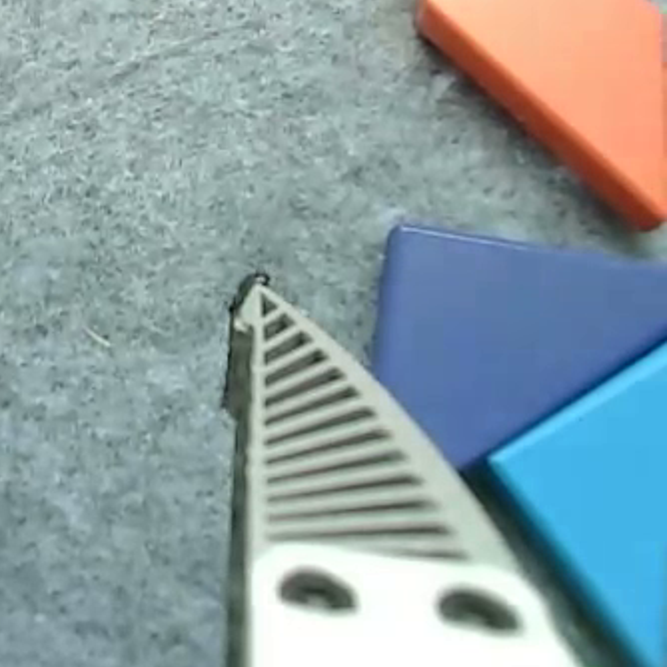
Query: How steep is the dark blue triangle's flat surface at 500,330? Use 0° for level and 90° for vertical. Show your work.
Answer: Normal (right, down, forward): [0.11, -0.11, -0.99]
Up: [0.11, -0.13, -0.99]
Result: 1°
